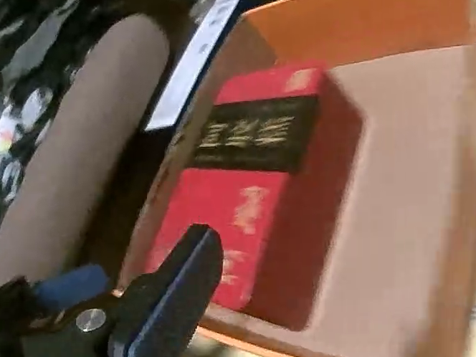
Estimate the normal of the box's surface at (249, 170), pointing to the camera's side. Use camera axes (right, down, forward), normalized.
(-0.62, -0.46, -0.63)
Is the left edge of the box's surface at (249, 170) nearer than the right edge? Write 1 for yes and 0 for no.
0
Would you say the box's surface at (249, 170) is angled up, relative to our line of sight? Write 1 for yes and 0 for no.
1
